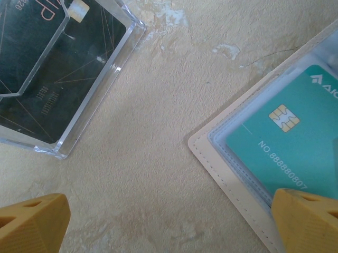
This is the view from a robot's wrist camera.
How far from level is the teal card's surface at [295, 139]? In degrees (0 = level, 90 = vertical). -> 7 degrees
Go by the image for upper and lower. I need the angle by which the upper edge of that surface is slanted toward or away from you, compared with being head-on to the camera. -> away by 3 degrees
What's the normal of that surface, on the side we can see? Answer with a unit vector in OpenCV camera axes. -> (-0.35, -0.11, -0.93)
